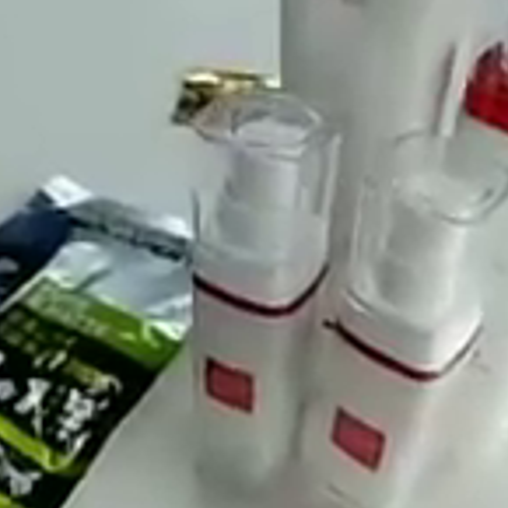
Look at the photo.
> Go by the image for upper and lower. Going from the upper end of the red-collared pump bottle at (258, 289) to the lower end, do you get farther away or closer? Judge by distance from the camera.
Farther away.
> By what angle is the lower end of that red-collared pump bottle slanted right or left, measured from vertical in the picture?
4° left.
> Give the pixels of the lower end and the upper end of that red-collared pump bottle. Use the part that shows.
(244, 485) and (268, 92)
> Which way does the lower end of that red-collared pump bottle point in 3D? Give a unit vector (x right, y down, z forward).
[-0.05, 0.85, 0.52]
